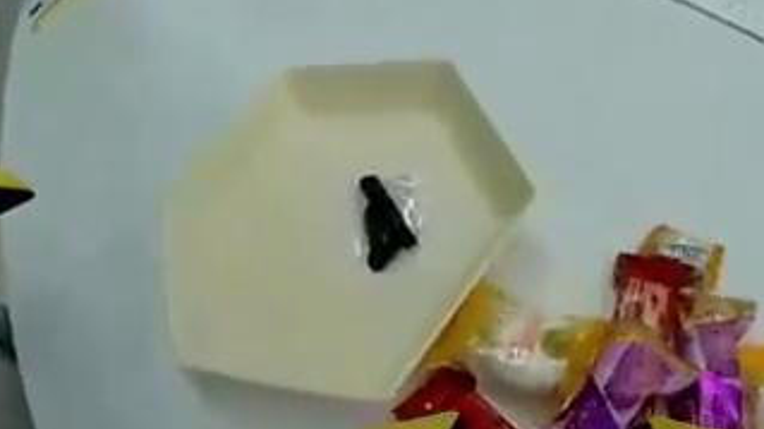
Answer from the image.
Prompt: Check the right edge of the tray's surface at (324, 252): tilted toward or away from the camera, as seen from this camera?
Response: toward

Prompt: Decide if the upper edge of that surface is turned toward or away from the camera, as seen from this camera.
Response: away

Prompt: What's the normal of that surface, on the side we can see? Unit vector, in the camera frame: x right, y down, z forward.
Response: x=-0.28, y=-0.55, z=-0.79

